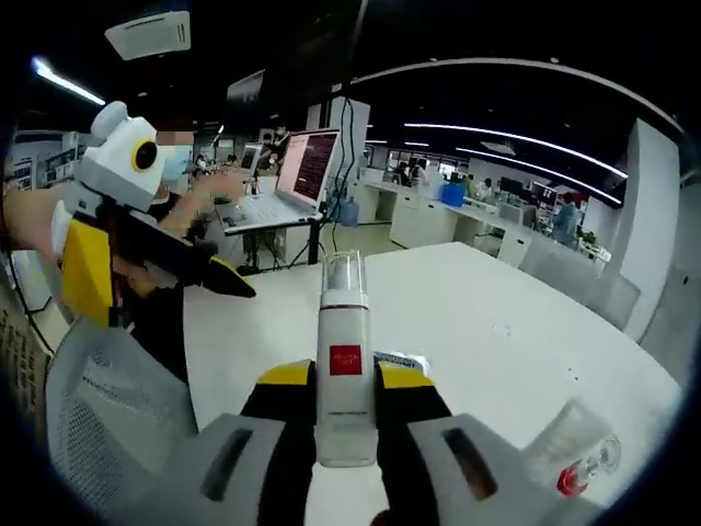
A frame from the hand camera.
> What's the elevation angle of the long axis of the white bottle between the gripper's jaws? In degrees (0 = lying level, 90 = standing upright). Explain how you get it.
Ends: upper x=341, y=251; lower x=347, y=466
Axis, lower to upper (right, down, forward): x=-0.04, y=-0.77, z=0.64
Up: x=0.12, y=-0.90, z=-0.41
Result: 25 degrees
